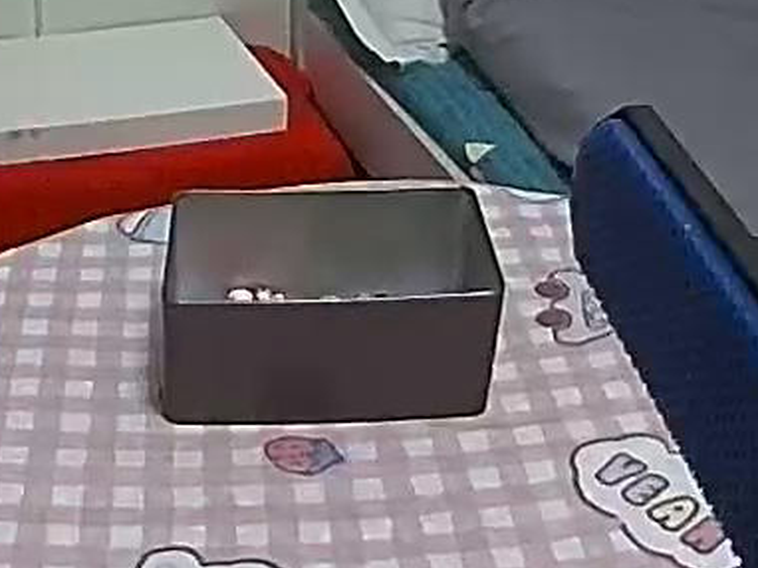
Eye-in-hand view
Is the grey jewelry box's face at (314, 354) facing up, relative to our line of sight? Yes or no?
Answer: no
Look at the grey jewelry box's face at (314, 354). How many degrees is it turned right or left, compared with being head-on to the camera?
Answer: right by 4 degrees
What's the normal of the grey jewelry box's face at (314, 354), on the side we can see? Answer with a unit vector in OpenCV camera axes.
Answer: [0.10, 0.55, -0.83]
